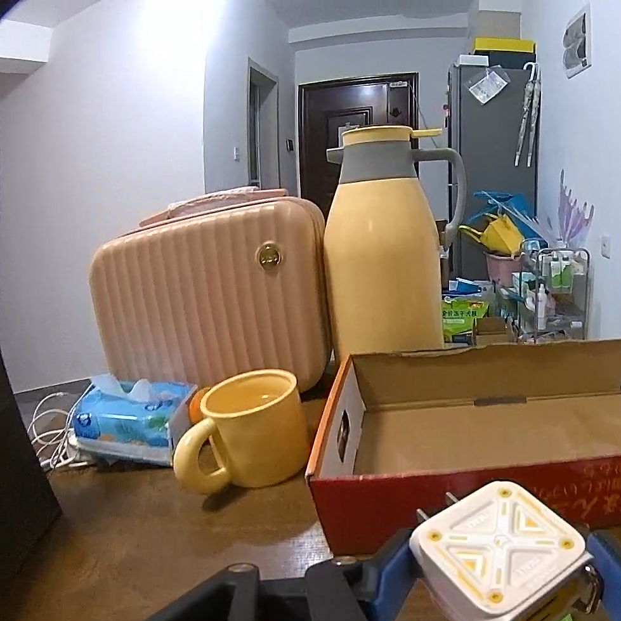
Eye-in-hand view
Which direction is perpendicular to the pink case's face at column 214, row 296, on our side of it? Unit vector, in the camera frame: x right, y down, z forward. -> (-0.15, 0.25, -0.96)
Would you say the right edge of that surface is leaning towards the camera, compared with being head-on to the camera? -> yes
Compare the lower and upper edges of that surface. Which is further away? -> lower
